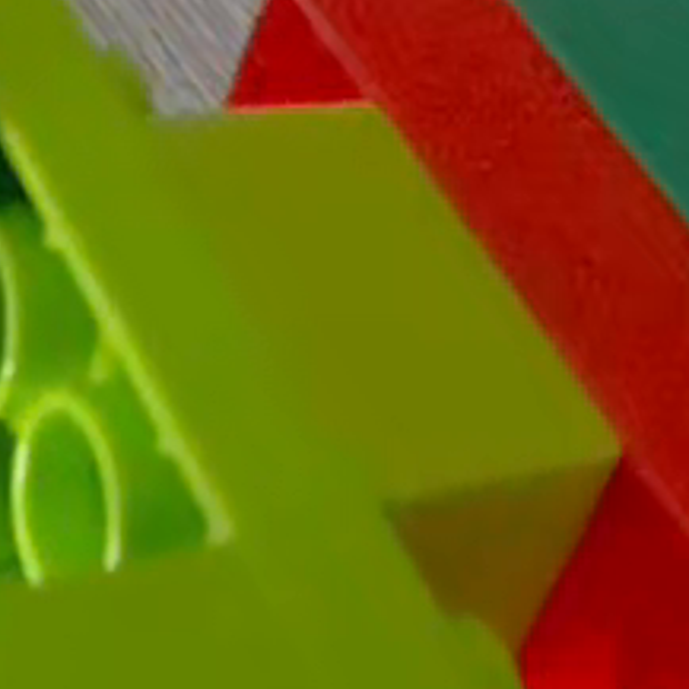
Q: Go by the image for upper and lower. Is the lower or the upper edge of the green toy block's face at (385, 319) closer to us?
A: Lower.
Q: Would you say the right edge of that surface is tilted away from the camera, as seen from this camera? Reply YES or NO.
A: YES
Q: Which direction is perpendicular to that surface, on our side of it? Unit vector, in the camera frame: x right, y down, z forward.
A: [0.30, -0.68, -0.67]
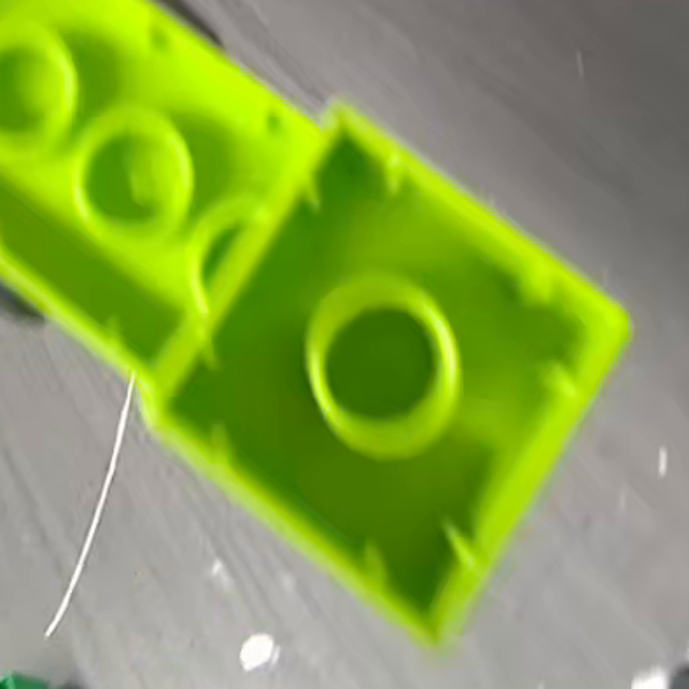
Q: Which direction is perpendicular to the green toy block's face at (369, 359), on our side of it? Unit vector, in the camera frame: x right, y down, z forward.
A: [0.07, 0.11, -0.99]
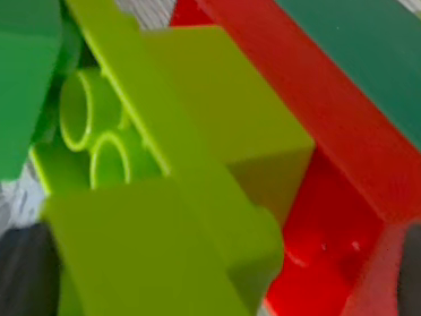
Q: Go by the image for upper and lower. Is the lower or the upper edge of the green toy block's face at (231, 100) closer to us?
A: Lower.
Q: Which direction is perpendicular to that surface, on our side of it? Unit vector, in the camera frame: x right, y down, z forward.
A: [0.27, -0.75, -0.60]
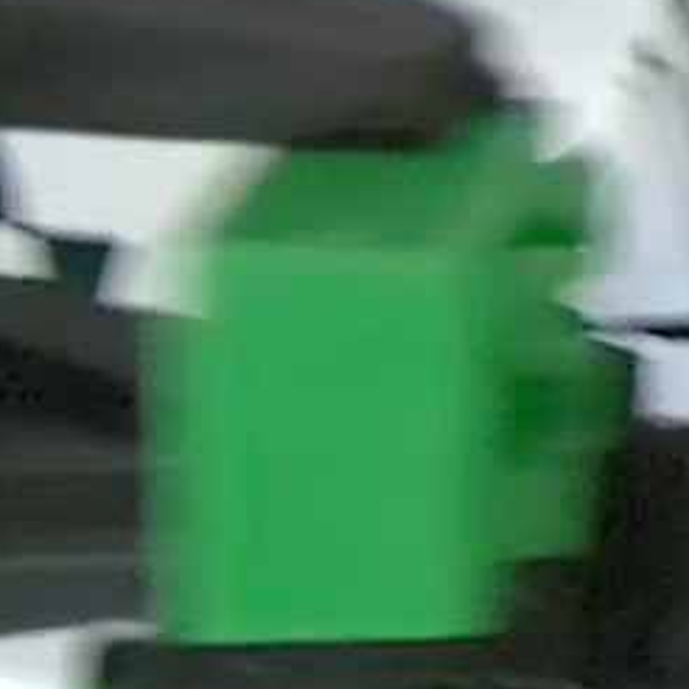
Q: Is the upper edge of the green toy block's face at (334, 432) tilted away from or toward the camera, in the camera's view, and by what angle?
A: 28° toward.
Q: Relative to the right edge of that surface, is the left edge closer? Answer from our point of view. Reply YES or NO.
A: NO
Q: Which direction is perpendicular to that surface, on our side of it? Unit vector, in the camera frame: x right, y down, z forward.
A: [-0.28, 0.43, -0.86]
